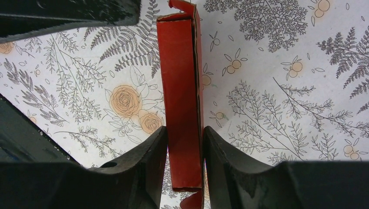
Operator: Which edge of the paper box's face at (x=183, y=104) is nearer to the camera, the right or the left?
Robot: The right edge
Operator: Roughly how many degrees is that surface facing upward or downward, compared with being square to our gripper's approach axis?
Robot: 40° upward
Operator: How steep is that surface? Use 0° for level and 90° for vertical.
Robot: 1°
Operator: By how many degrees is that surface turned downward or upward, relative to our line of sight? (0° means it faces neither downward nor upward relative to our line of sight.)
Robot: 10° downward
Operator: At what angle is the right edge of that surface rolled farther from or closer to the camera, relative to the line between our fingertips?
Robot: 7° closer to the camera
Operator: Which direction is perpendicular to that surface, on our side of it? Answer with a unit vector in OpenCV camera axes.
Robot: x=-0.14, y=0.17, z=-0.98
